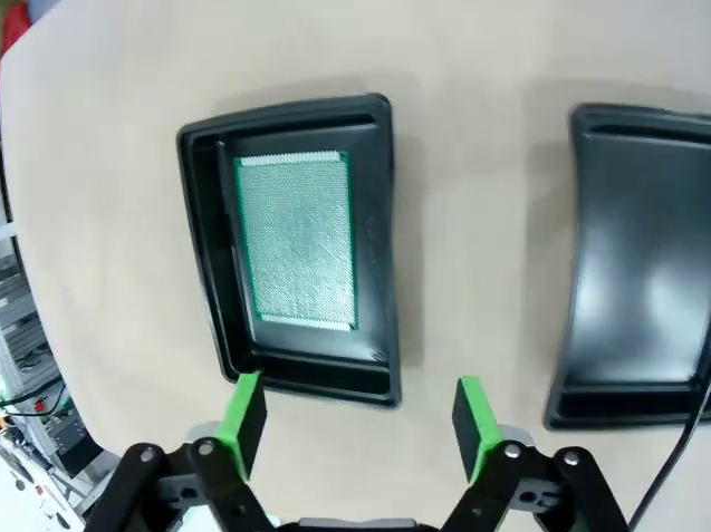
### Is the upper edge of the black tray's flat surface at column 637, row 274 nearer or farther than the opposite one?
nearer

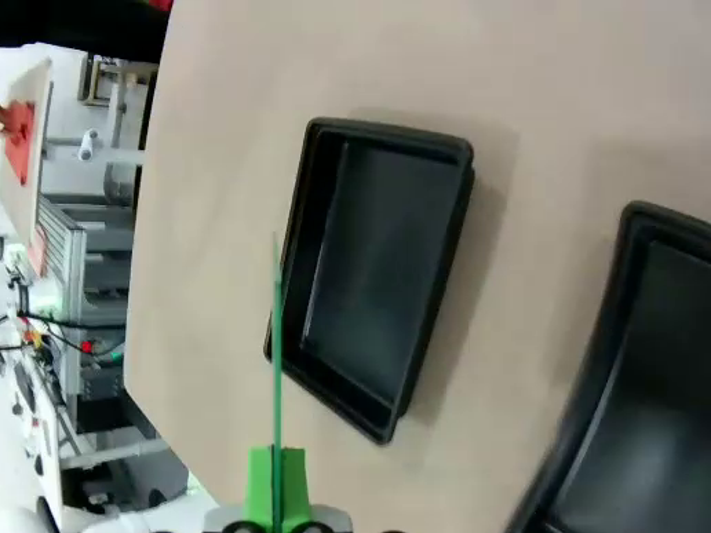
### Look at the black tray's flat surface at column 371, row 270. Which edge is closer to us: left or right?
right

